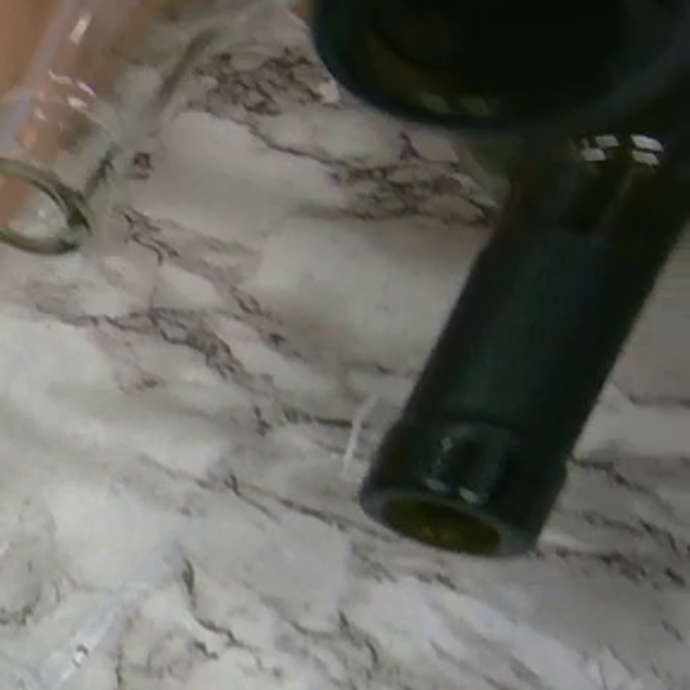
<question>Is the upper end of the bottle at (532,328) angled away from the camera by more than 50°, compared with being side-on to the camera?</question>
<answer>No.</answer>
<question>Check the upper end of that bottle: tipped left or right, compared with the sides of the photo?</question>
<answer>Right.</answer>
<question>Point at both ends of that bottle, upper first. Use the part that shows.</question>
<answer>(635,73) and (444,549)</answer>
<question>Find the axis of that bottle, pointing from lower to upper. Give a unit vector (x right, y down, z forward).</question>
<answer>x=0.28, y=-0.84, z=0.47</answer>
